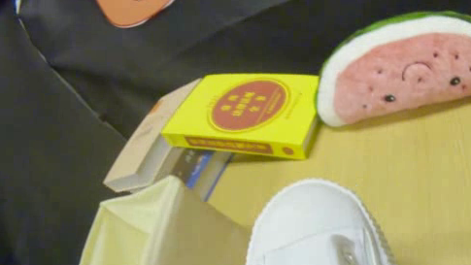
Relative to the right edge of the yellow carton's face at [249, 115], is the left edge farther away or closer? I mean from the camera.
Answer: Farther away.
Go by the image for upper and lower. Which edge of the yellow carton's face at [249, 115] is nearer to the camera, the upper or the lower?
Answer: The lower edge.
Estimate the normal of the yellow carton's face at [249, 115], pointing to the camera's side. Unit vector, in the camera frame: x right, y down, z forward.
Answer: x=-0.31, y=-0.66, z=-0.68
